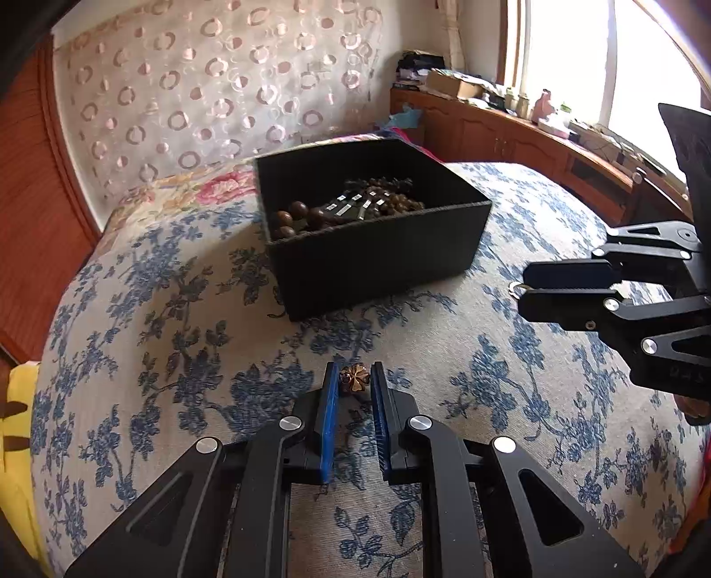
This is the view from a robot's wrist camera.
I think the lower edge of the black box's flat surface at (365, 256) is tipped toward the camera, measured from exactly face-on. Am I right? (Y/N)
N
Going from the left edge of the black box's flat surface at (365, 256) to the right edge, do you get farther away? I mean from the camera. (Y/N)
Y
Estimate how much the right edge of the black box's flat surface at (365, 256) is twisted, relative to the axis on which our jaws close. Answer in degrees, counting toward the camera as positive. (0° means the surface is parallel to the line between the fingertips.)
-20
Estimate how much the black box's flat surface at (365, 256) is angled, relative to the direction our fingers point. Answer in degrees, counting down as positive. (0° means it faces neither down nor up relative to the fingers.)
35
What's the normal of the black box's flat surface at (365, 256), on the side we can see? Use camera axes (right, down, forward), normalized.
x=0.35, y=0.69, z=-0.63
